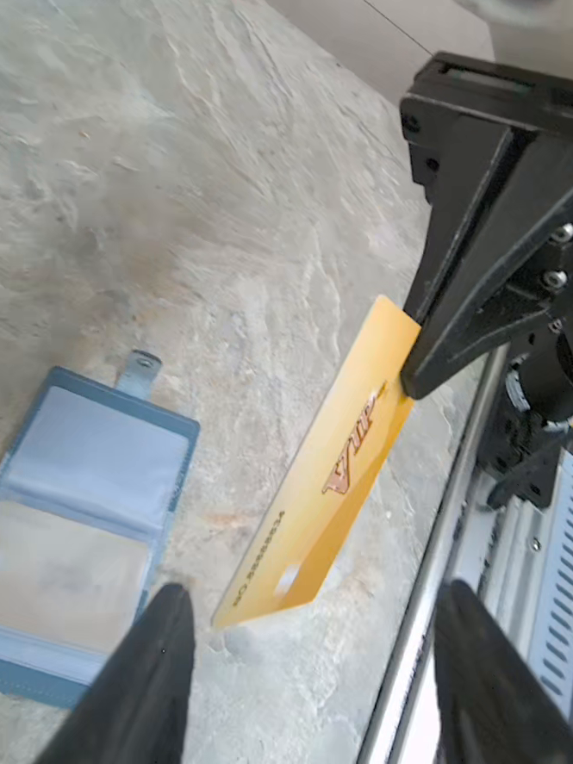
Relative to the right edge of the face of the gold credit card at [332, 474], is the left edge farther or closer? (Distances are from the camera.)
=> closer
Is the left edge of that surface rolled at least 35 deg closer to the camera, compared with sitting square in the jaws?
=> yes
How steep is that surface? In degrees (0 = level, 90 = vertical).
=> 56 deg
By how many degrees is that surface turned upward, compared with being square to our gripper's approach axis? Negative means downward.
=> -2
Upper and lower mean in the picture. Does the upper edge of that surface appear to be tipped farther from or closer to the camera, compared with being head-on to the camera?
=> closer
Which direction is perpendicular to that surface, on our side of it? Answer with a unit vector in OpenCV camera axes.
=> x=0.69, y=0.43, z=-0.57
